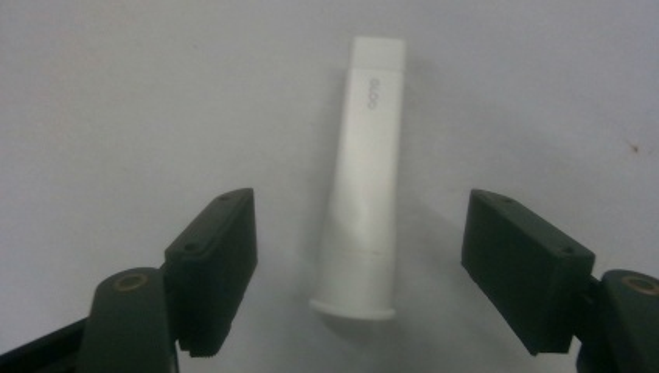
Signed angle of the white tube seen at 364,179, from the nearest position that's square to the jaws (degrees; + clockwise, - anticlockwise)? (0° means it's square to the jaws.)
8
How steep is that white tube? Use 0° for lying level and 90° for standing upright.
2 degrees.
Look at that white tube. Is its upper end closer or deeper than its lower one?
Deeper.
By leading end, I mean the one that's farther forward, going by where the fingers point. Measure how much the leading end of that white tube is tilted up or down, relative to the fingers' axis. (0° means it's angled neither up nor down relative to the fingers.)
Up by 61 degrees.
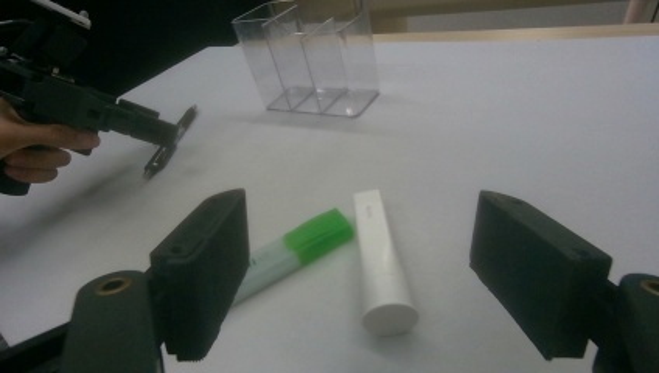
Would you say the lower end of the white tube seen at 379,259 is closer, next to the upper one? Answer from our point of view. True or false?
True.
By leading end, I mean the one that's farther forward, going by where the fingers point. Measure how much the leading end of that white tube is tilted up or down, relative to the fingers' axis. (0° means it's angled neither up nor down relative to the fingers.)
Up by 19 degrees.
